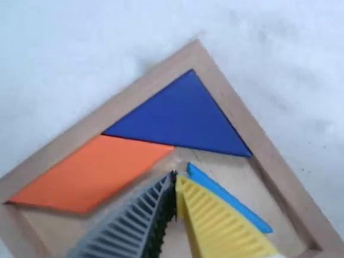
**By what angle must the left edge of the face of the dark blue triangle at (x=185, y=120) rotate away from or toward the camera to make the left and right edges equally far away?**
turn it 1° toward the camera

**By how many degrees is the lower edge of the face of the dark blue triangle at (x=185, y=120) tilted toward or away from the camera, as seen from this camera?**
4° toward the camera

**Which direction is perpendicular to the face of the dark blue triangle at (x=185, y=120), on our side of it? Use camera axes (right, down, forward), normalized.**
(-0.06, -0.04, -1.00)

